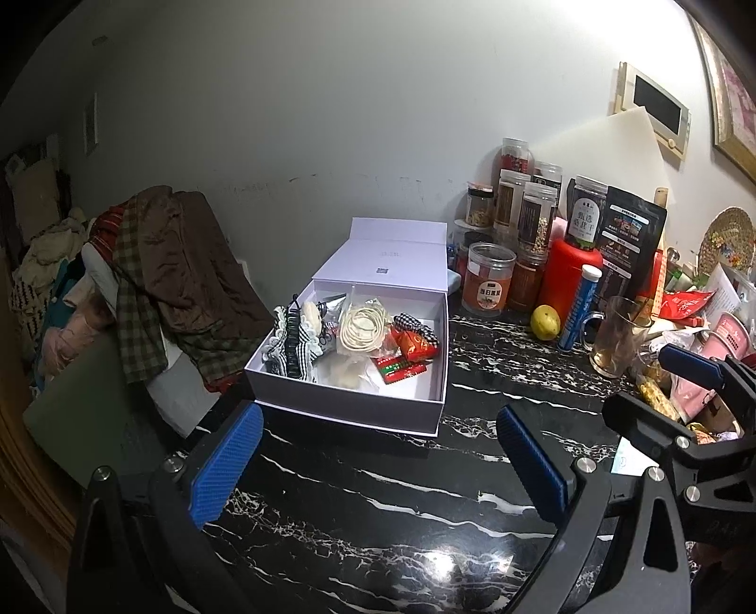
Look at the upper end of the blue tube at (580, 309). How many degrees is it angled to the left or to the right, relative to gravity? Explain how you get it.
Ends: upper (594, 266); lower (562, 351)
Axis, lower to upper (right, down, forward): [0.00, -0.85, -0.53]
Up: [0.01, -0.84, -0.54]
Result: 1 deg to the left
